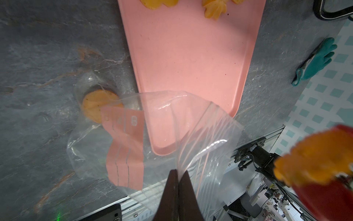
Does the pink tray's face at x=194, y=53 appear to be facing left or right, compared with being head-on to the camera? Right
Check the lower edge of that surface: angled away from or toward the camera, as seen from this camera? Away
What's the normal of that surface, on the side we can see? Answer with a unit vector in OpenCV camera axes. (0.49, 0.48, -0.73)
